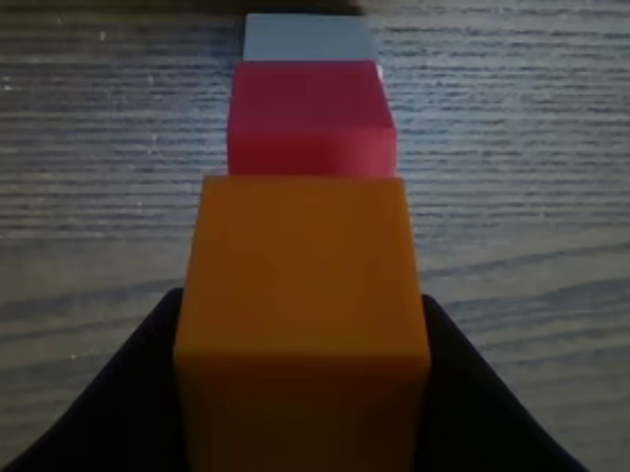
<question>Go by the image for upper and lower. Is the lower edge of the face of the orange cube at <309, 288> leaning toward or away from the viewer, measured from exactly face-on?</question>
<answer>Toward</answer>
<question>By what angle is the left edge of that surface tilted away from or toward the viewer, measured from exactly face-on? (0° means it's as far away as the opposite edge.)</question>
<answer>Toward by 3 degrees</answer>
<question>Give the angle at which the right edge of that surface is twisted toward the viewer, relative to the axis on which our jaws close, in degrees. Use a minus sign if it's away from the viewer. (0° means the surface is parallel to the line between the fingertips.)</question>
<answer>-3</answer>
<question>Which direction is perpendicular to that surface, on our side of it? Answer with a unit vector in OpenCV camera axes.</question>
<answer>(0.05, -0.66, -0.75)</answer>
